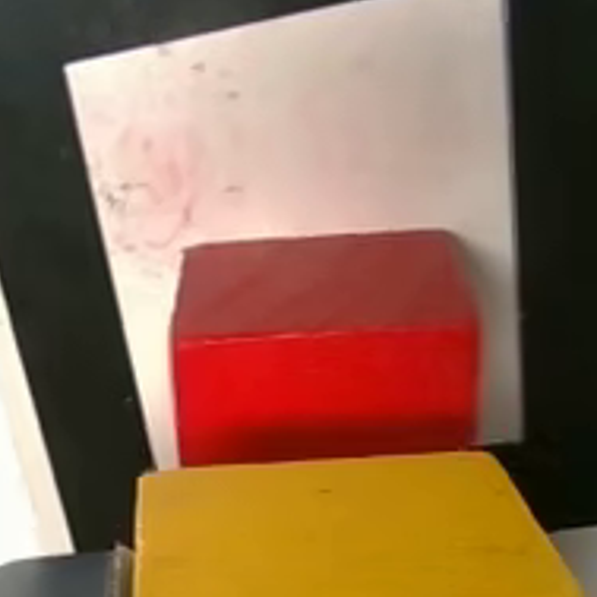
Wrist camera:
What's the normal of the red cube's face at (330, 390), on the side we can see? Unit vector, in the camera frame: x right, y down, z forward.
(0.02, 0.29, -0.96)
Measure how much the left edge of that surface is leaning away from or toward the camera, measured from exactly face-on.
3 degrees toward the camera.
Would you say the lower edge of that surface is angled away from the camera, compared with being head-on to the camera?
Yep.
